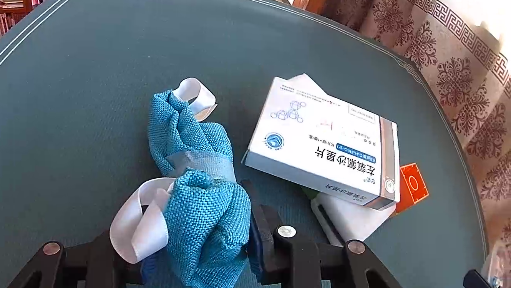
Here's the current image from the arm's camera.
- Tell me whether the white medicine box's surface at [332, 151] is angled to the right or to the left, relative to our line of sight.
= To the right.
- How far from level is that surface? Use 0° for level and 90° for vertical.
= 11 deg.
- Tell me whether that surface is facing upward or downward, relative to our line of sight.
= Upward.
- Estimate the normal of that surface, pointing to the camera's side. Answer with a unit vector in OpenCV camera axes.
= (0.20, -0.46, -0.86)
